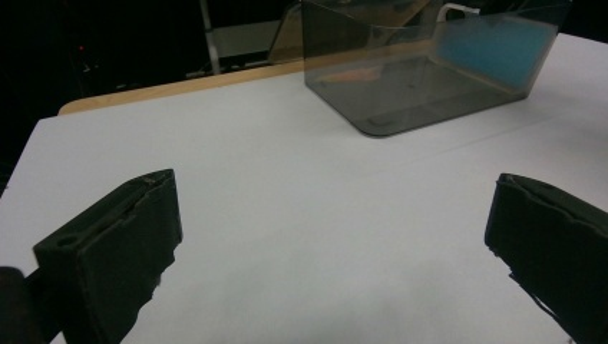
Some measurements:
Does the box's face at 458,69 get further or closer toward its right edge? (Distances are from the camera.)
further
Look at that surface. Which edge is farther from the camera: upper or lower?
lower
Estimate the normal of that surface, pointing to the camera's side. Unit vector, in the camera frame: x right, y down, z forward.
x=0.39, y=0.56, z=-0.73
